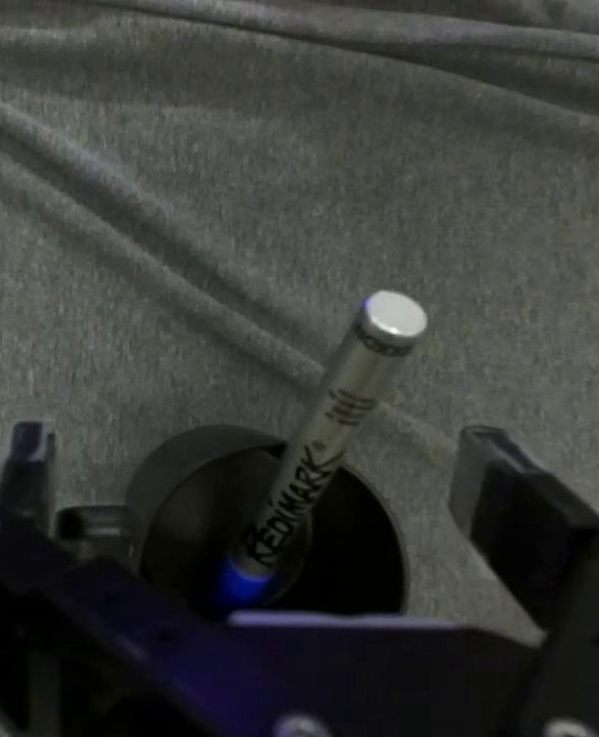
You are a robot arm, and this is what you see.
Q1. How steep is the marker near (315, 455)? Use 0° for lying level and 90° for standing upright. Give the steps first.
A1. Ends: upper (404, 294); lower (227, 613)
Axis, lower to upper (right, down, forward): [0.30, -0.67, -0.68]
Up: [0.27, 0.00, -0.96]
Result: 47 deg

